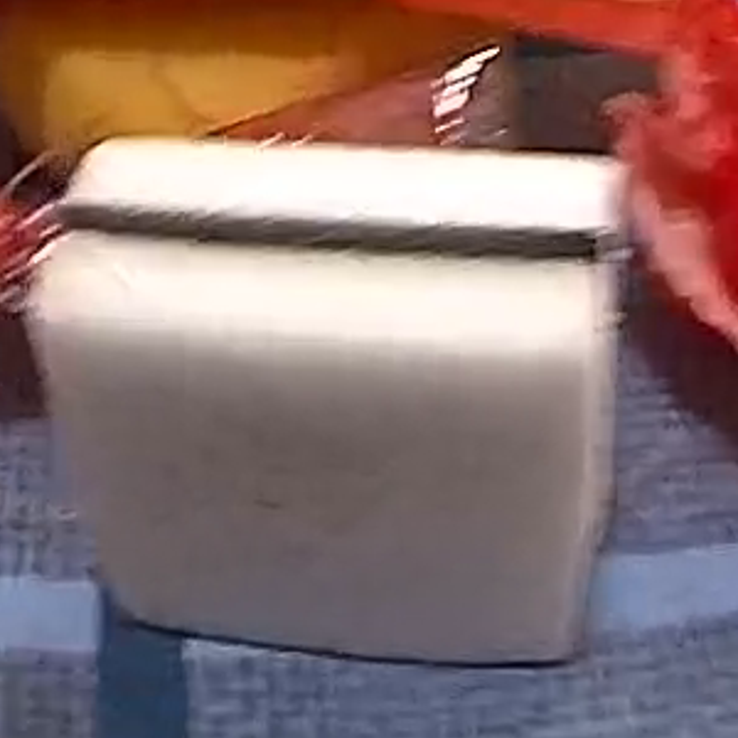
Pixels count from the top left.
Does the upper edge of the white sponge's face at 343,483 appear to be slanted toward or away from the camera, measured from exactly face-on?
toward the camera
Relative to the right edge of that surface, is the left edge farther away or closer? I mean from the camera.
farther away
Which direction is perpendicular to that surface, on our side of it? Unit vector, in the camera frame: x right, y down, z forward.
x=-0.13, y=0.74, z=-0.66
